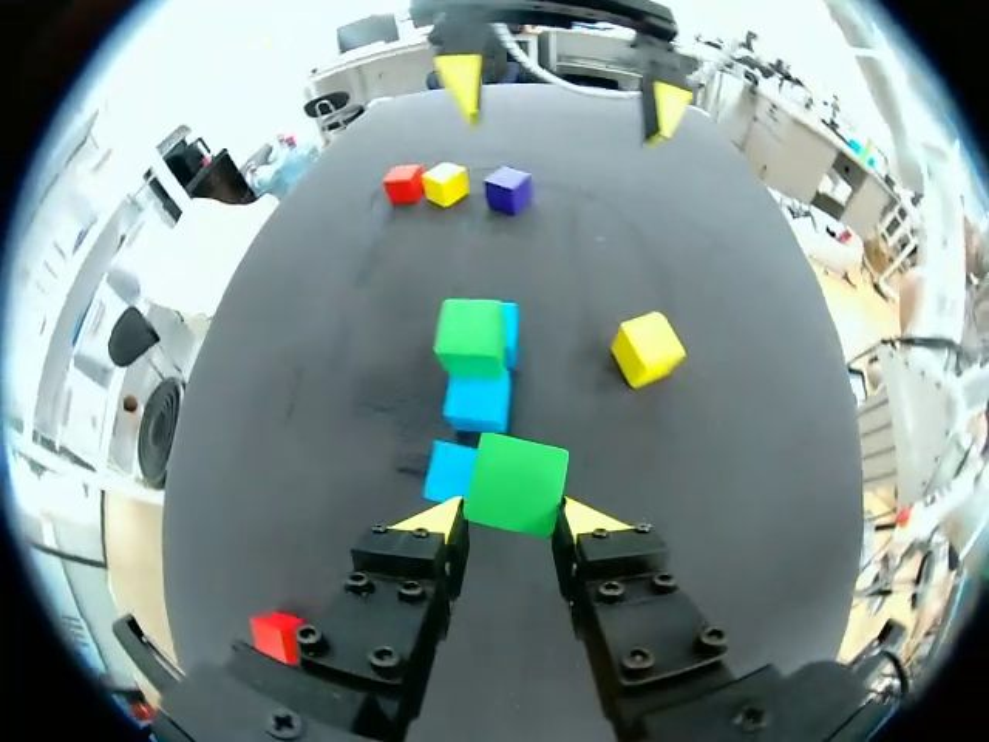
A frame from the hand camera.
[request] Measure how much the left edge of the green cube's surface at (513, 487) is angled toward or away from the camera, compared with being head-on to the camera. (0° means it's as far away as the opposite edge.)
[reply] away by 1°
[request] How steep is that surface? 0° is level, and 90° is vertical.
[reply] 2°
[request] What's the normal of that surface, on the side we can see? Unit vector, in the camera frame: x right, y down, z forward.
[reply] [-0.07, -0.36, -0.93]
